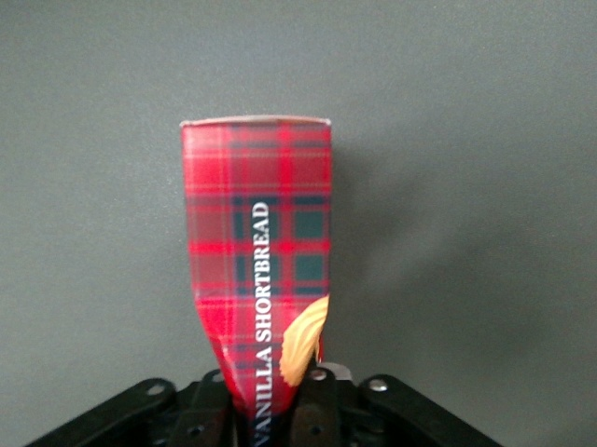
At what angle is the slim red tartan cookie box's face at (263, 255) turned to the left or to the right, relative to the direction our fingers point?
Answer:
1° right
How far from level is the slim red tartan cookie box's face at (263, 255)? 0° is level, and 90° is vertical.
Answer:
4°
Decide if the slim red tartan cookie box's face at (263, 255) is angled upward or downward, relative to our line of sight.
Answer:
down
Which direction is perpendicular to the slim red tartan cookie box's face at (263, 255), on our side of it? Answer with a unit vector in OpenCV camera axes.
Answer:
x=0.02, y=0.13, z=-0.99
